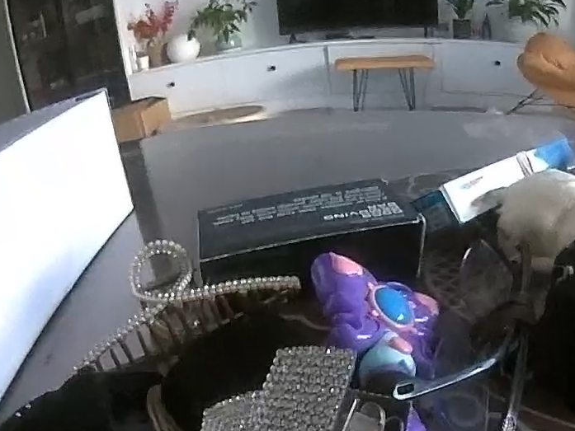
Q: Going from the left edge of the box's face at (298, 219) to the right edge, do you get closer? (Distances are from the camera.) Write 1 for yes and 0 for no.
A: 1
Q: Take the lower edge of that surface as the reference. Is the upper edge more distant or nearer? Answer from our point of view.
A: More distant
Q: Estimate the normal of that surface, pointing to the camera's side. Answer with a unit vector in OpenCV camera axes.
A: x=-0.14, y=-0.89, z=-0.43
